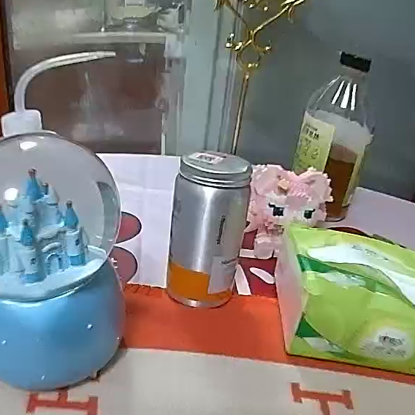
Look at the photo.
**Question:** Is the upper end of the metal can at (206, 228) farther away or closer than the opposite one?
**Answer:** Closer

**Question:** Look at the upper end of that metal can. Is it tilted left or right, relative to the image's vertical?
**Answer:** Right

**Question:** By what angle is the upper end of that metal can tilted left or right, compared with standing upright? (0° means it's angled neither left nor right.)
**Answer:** 0°

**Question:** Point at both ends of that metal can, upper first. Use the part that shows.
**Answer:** (218, 152) and (194, 306)

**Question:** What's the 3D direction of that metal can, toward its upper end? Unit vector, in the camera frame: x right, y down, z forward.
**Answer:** x=0.14, y=-0.93, z=-0.33

